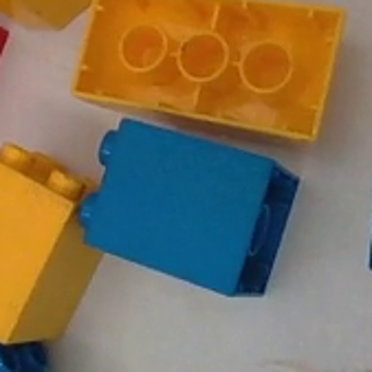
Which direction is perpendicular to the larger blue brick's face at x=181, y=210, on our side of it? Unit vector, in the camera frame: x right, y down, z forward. x=-0.31, y=-0.12, z=-0.94
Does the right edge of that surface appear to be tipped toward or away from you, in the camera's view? toward
